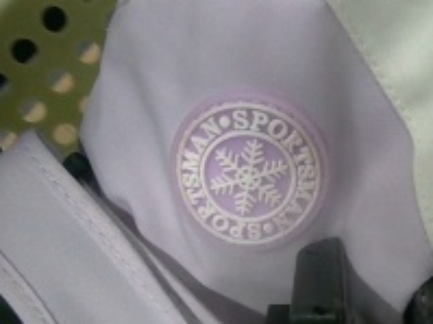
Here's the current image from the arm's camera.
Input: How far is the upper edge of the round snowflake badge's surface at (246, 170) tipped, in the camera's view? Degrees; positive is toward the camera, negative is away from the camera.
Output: 1
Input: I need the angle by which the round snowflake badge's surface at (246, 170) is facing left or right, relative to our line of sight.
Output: 12 degrees left
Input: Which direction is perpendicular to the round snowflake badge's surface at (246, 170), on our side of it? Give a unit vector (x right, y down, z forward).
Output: (-0.27, 0.00, -0.96)
